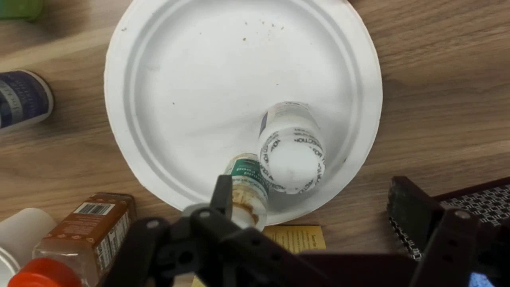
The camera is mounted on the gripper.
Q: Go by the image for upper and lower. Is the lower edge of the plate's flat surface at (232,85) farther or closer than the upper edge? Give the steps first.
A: Normal (right, down, forward): [-0.07, 0.37, -0.93]
Result: Farther.
